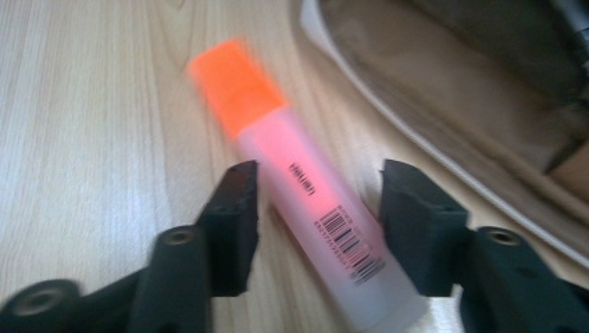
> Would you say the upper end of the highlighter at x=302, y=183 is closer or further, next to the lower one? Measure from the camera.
Further
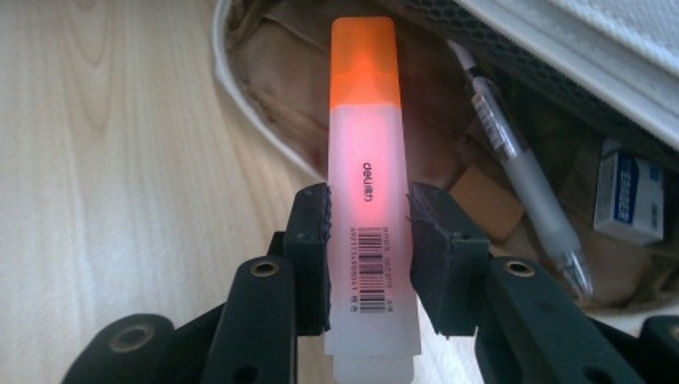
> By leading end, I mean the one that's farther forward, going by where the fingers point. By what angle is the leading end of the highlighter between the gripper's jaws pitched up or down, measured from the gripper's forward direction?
46 degrees up
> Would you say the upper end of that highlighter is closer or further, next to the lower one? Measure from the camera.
Further
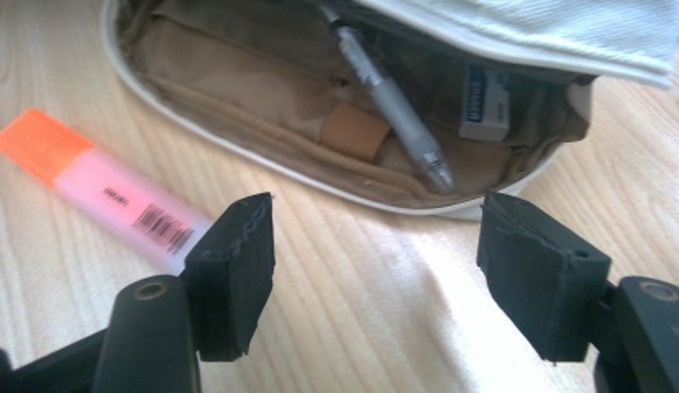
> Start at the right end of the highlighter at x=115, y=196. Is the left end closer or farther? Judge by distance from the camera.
Farther
